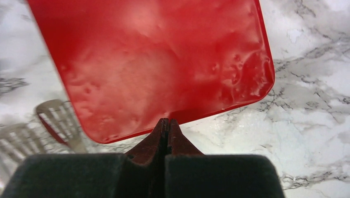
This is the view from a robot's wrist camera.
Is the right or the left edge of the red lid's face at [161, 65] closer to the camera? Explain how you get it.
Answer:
Normal (right, down, forward): (-0.09, 0.19, -0.98)
Result: Right.
